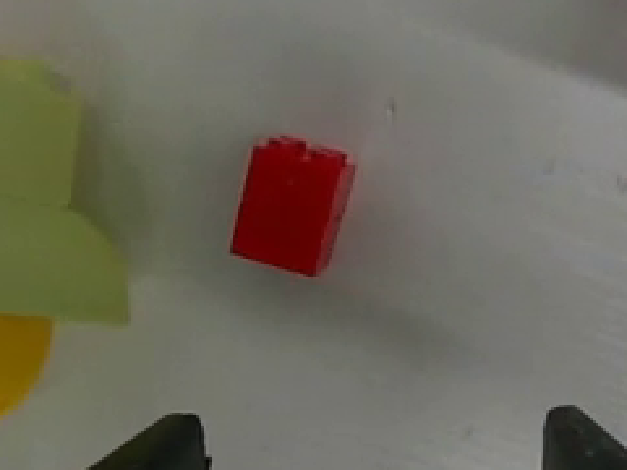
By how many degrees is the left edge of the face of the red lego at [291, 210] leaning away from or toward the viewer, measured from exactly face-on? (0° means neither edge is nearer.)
Away by 13 degrees
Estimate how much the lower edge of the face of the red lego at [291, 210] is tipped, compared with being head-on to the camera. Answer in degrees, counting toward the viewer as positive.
-7
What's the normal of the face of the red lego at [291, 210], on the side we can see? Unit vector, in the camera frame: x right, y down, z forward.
x=-0.20, y=0.14, z=-0.97
